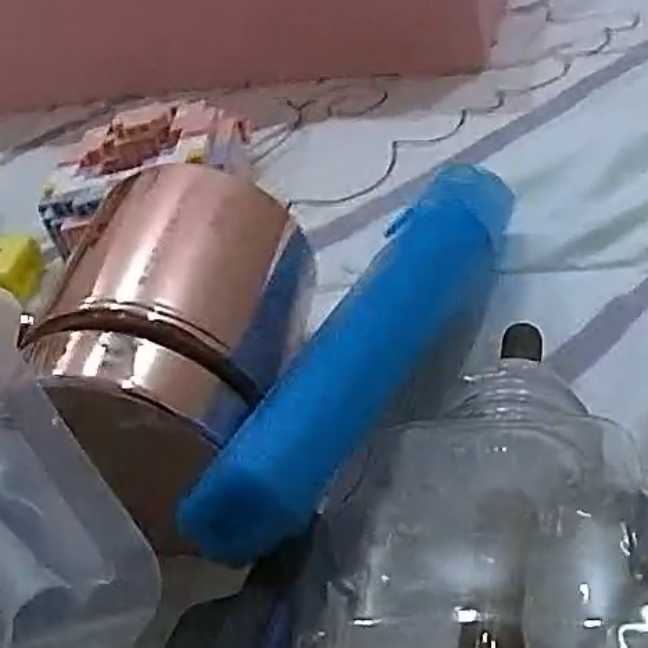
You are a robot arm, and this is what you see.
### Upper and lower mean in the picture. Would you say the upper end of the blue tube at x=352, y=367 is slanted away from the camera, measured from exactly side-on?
yep

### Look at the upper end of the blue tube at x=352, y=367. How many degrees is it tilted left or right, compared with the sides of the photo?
right by 39 deg

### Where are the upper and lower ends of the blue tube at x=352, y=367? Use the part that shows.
x=503, y=182 and x=205, y=555

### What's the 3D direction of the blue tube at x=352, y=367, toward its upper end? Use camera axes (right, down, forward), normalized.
x=0.50, y=-0.55, z=0.67

